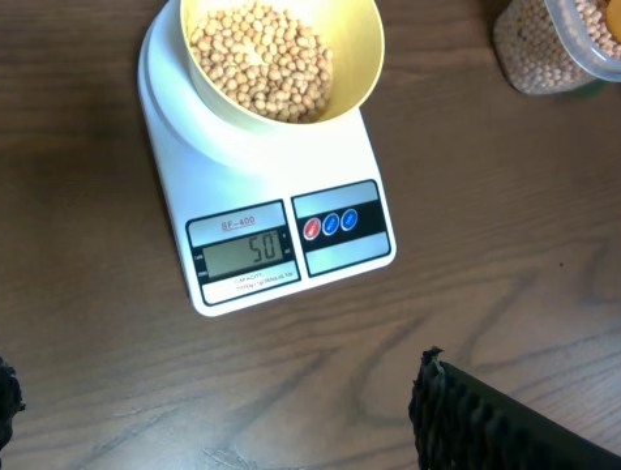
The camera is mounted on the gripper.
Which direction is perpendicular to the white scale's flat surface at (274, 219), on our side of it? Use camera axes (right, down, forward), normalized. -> (0.45, -0.06, -0.89)
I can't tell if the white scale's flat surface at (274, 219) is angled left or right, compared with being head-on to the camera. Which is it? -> Right
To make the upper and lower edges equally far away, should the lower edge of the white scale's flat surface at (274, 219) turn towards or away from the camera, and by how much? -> Turn it away from the camera by 6°
